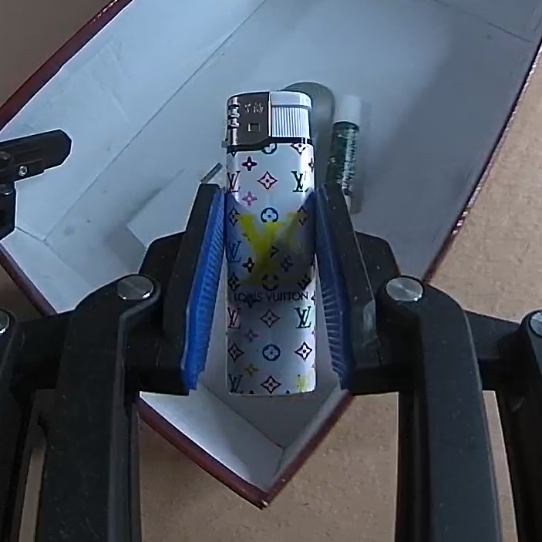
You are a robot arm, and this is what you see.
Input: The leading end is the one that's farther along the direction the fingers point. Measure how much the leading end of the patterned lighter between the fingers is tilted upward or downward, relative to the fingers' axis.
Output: Up by 58°.
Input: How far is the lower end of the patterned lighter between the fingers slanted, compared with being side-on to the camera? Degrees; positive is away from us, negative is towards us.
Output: 3
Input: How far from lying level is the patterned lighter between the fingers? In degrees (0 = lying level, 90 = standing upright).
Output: 17°.
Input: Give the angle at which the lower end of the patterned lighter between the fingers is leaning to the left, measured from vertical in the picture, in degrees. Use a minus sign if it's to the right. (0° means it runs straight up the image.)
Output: 1
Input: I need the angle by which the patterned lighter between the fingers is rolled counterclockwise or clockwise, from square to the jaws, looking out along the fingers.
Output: CW by 1°.
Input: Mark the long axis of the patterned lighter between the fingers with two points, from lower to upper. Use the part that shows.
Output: (269, 395) and (272, 91)
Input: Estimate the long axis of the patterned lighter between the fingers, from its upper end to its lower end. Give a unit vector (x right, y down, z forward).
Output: (-0.01, 0.99, 0.10)
